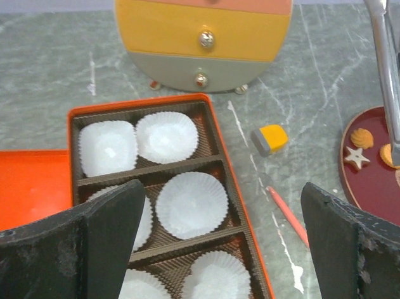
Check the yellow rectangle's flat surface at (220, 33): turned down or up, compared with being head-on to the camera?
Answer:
down
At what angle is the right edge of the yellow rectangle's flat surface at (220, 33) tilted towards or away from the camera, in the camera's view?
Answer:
7° away
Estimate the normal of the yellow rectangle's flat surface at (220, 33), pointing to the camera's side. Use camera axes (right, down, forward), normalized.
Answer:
[0.06, 0.86, -0.50]
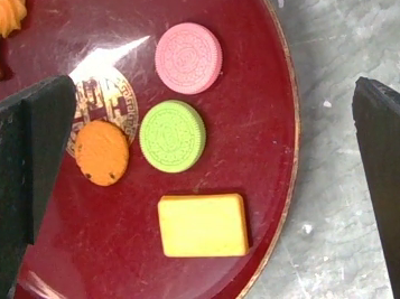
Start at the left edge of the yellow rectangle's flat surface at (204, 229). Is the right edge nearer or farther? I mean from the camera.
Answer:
nearer
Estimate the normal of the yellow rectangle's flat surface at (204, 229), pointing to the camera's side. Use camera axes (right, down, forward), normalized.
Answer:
[-0.42, 0.14, -0.90]
